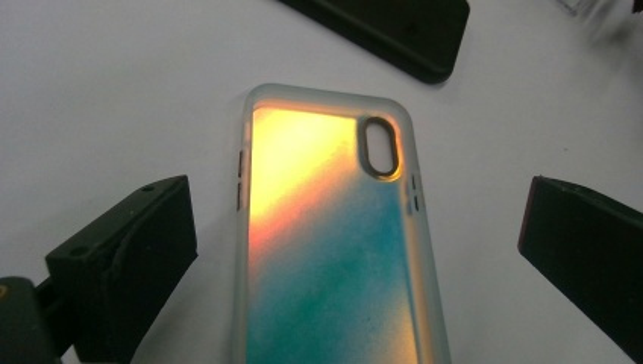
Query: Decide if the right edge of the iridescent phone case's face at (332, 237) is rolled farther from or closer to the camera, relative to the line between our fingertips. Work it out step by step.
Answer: Normal (right, down, forward): (0.28, -0.37, -0.89)
Line between the fingertips: (1.00, 0.00, 0.00)
Result: Farther from the camera.
